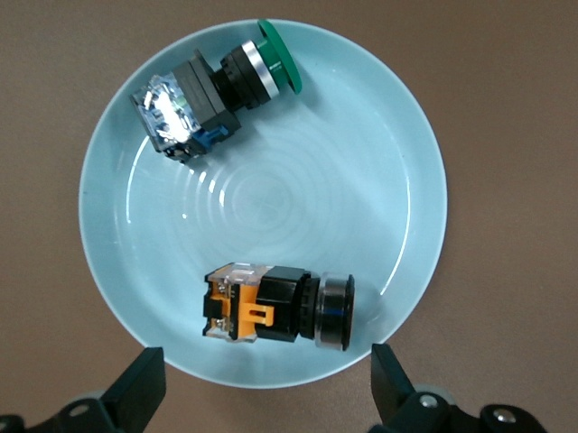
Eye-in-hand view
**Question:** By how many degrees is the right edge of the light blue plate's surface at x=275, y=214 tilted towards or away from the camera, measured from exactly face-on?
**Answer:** towards by 6 degrees

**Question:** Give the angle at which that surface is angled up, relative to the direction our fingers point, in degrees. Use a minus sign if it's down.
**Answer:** 7

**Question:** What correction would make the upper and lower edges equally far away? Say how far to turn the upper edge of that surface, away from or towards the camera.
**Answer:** turn it towards the camera by 3 degrees

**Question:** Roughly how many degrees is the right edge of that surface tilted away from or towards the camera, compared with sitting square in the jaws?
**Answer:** towards by 3 degrees

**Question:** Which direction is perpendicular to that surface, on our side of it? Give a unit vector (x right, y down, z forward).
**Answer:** [-0.06, -0.05, -1.00]

